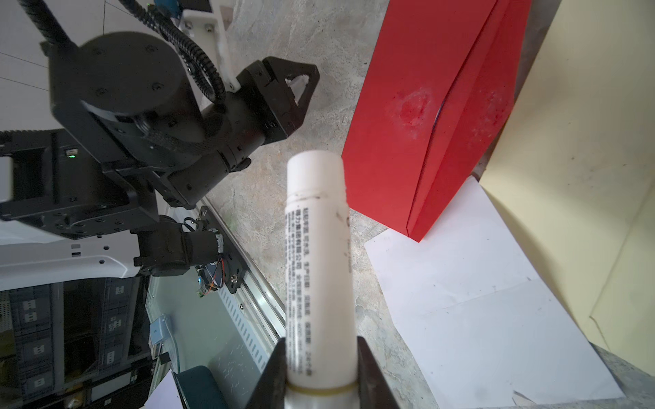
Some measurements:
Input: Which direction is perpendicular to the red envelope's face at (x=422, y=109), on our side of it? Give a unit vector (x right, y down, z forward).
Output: x=-0.60, y=-0.03, z=-0.80
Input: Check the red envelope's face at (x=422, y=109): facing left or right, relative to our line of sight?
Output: left
